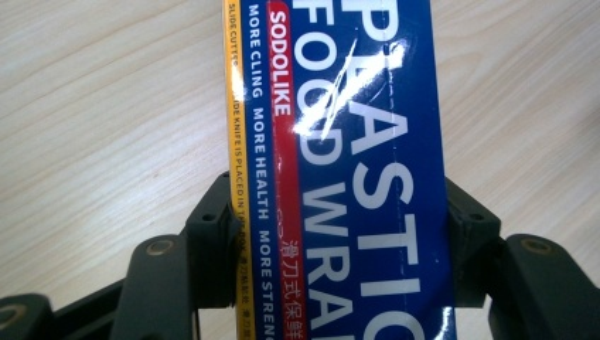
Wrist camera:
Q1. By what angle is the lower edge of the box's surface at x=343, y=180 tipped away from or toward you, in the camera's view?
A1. Toward me by 2 degrees.

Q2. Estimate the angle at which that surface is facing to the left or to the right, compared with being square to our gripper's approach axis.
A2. To the right by 1 degree.

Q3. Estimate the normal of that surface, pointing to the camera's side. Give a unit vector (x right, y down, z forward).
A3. (0.02, -0.07, -1.00)

